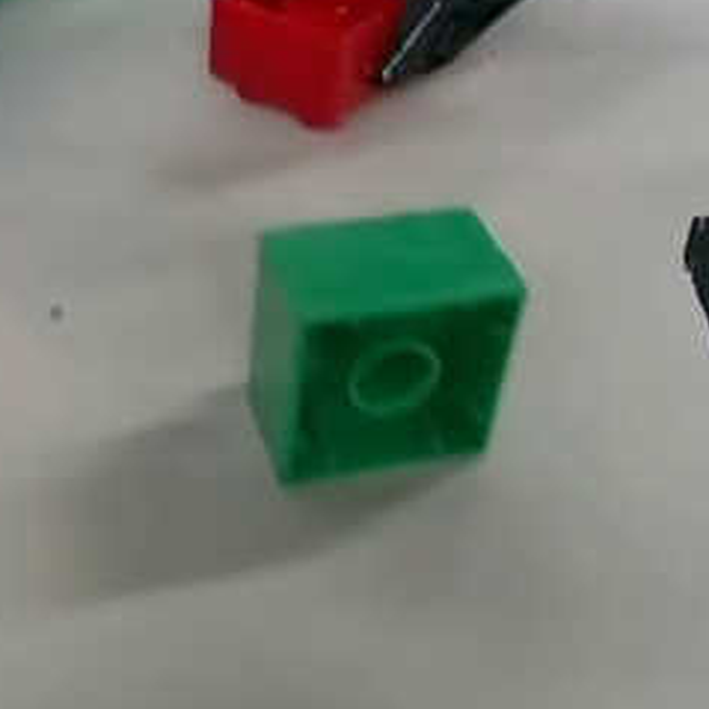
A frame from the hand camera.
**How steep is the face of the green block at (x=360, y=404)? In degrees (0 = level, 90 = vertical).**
89°

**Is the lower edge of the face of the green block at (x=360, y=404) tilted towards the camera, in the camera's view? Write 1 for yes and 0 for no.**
0

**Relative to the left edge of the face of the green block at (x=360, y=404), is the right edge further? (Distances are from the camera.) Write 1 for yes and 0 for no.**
1

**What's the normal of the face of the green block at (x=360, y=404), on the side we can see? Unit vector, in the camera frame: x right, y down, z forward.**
x=0.32, y=0.67, z=-0.67

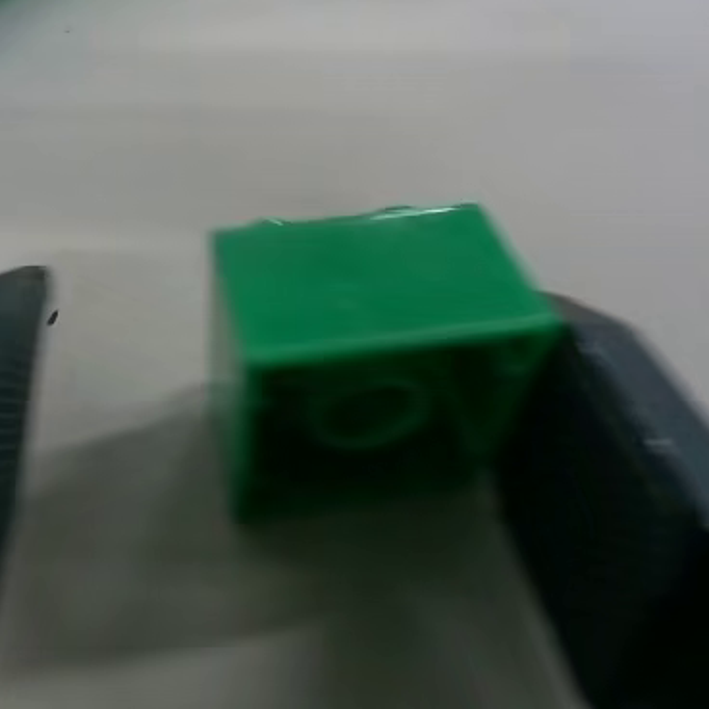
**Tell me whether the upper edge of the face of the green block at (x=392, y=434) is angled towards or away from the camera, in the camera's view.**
towards

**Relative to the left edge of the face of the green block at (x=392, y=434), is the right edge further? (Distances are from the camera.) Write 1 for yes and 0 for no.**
1

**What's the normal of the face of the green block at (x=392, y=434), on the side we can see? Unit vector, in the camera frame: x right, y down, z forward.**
x=0.22, y=0.77, z=-0.60

